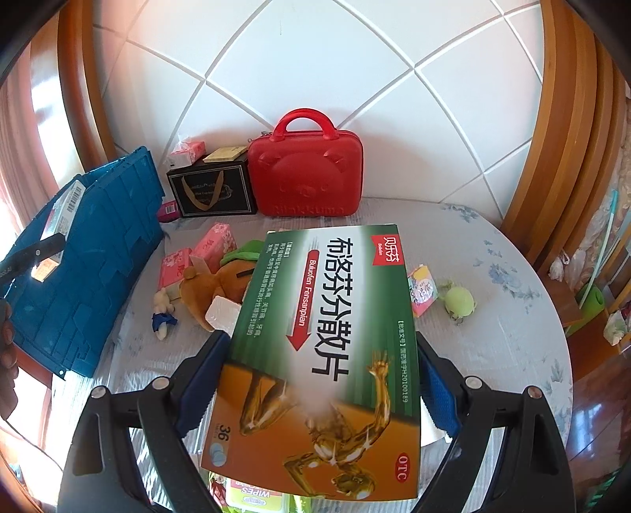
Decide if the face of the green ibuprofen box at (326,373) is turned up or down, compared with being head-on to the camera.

Up.

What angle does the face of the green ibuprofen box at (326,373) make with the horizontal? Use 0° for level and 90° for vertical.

6°.

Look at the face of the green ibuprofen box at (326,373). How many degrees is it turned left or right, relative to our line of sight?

Left by 5°.

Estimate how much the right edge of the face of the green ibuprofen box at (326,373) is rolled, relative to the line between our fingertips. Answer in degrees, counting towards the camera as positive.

8

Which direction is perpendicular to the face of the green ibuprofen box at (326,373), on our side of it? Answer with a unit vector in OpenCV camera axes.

x=-0.13, y=-0.69, z=-0.71

